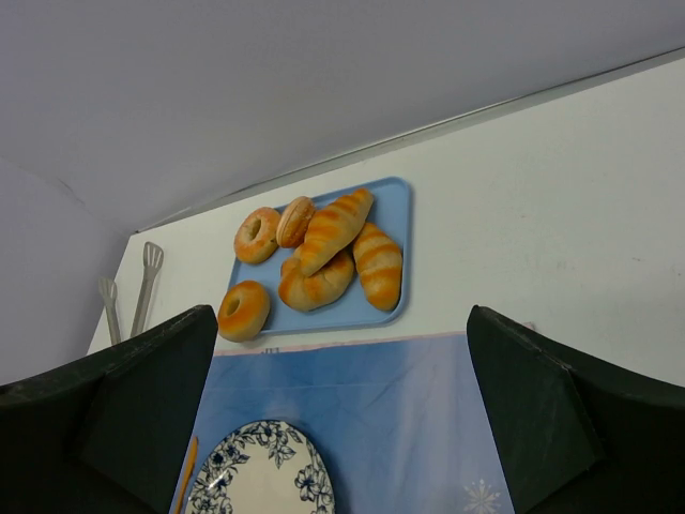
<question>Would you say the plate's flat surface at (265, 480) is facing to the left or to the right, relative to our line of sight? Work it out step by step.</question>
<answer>Normal (right, down, forward): (-0.51, -0.43, -0.74)
Result: to the left</answer>
